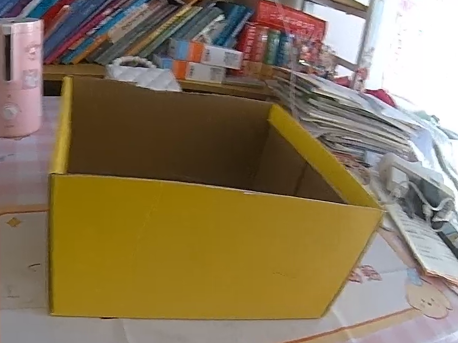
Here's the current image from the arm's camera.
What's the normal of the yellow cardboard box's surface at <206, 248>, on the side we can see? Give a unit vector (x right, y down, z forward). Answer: x=0.29, y=0.49, z=-0.82
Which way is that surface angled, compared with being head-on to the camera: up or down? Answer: down
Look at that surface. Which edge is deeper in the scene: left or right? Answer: the right edge
